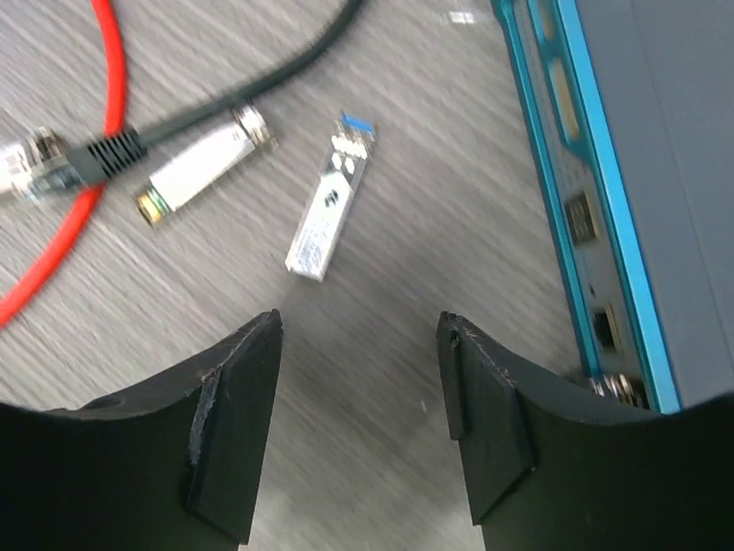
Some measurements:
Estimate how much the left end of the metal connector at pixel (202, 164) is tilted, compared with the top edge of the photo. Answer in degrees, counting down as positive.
37
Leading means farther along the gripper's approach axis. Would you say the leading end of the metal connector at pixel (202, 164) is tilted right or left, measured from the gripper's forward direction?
right
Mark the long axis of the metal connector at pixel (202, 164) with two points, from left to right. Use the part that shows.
(139, 212) and (263, 119)
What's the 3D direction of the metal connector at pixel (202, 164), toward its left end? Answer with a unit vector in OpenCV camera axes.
(-0.79, 0.61, -0.05)
